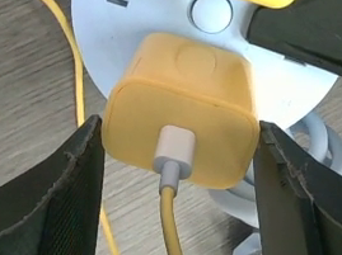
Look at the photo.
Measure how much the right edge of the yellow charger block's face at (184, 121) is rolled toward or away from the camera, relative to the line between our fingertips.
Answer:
Toward the camera by 3°
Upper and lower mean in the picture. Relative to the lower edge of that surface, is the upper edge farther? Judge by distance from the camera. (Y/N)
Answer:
N
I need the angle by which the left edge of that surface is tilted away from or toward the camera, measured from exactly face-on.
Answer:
Away from the camera by 4°
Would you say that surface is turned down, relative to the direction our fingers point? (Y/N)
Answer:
N
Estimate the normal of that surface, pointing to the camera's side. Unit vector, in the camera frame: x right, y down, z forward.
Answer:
x=-0.09, y=0.34, z=-0.94
